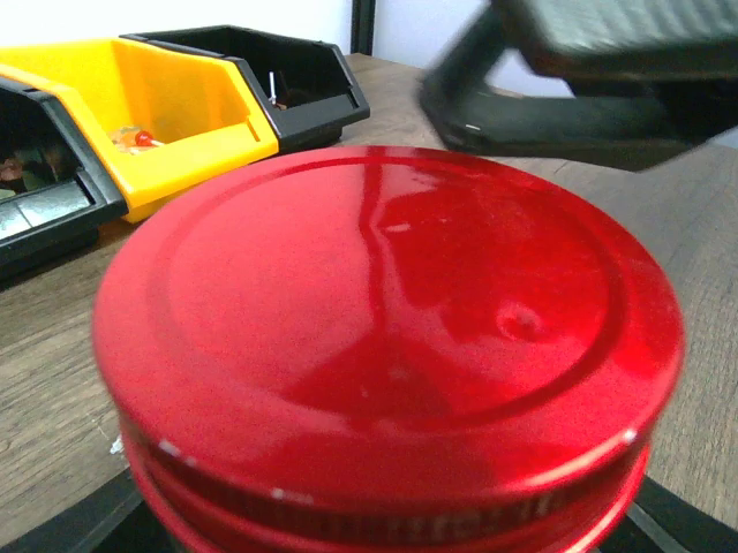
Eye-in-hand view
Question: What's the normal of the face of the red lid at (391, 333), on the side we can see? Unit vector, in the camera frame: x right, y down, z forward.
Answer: x=0.02, y=-0.73, z=-0.68

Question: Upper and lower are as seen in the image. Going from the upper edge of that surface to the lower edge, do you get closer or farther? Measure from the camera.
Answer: Closer

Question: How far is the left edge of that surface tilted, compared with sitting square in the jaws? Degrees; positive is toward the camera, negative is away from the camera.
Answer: 2

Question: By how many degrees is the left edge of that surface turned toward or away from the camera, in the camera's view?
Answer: 4° toward the camera

